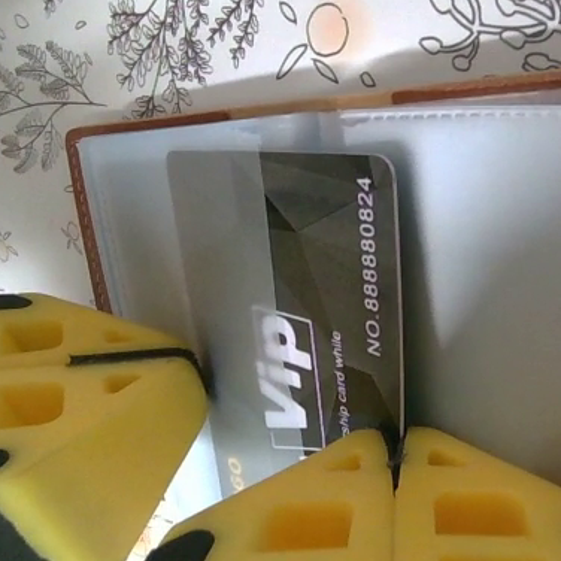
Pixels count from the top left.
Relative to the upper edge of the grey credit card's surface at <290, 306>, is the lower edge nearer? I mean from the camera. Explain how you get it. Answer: Normal (right, down, forward): [-0.74, 0.28, -0.61]
Result: no
